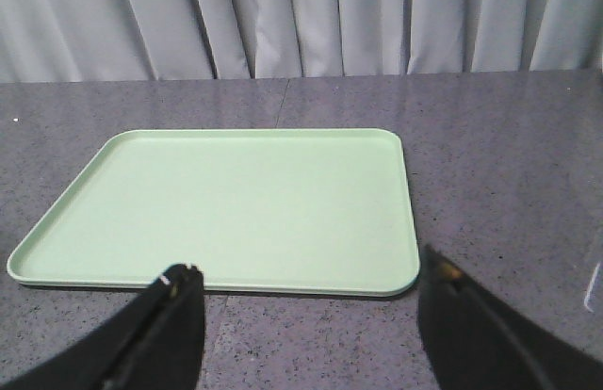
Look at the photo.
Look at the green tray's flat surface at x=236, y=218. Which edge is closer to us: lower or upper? Lower
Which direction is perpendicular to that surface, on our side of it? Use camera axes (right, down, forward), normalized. (-0.07, -0.79, -0.61)
